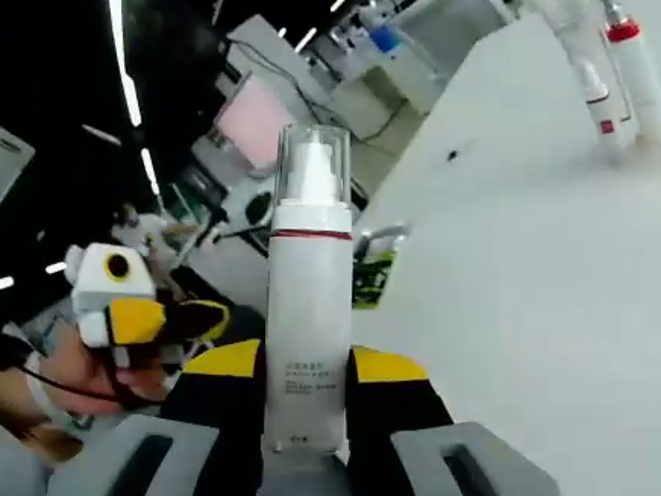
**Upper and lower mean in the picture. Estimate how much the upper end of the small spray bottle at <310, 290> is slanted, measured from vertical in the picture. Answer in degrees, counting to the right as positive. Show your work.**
Ends: upper <317, 126>; lower <301, 451>
Result: 3

